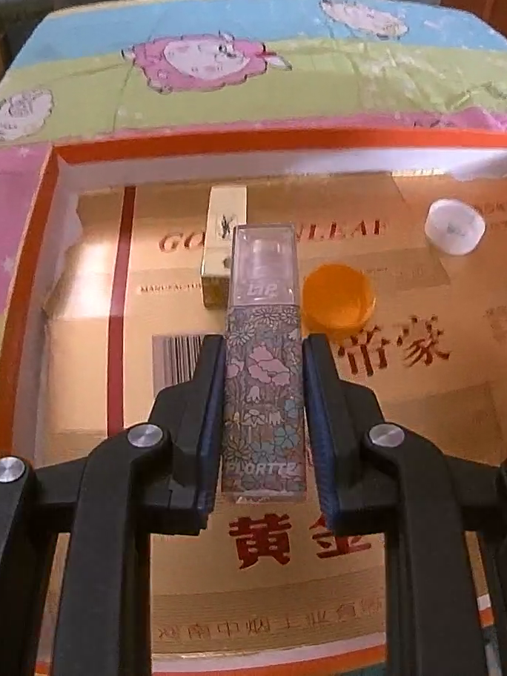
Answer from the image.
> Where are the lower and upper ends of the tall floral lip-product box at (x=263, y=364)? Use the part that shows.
(x=263, y=502) and (x=263, y=225)
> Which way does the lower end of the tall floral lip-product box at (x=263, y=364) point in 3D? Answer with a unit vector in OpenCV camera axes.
x=-0.01, y=0.92, z=-0.39
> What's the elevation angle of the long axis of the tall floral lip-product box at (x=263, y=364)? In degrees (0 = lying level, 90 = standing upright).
7 deg
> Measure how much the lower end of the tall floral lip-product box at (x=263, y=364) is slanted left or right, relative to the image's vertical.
0 deg
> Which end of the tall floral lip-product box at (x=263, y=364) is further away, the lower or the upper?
the upper end
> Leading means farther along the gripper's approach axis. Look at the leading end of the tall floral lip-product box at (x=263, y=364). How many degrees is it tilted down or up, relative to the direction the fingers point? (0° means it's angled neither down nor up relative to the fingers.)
39 deg up
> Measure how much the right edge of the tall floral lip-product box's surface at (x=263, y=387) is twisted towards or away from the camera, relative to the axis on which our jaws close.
0 deg
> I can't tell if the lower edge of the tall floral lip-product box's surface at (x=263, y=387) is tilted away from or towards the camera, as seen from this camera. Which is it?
towards the camera
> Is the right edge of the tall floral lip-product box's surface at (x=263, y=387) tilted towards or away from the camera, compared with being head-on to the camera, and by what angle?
1 deg away from the camera
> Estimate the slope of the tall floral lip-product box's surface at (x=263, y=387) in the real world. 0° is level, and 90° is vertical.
8 deg
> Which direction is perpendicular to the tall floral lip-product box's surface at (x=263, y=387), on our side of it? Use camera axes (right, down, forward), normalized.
x=0.00, y=-0.37, z=-0.93
